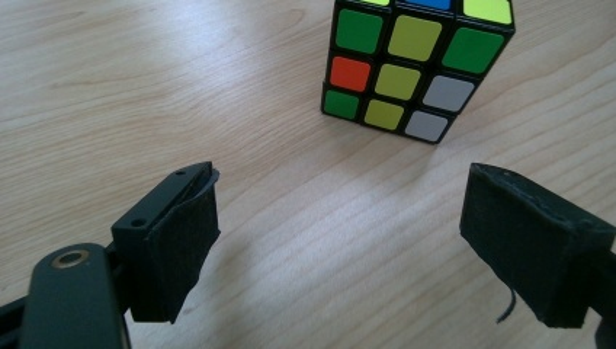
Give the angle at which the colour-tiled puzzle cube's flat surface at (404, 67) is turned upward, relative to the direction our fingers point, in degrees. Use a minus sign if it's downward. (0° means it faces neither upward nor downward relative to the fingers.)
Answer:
-37
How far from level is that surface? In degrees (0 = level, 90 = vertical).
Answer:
86°
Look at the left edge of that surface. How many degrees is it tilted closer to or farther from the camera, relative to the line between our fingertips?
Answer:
16° farther from the camera
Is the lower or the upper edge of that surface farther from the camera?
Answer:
the lower edge
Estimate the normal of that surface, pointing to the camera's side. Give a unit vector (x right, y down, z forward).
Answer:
[-0.28, 0.78, -0.56]
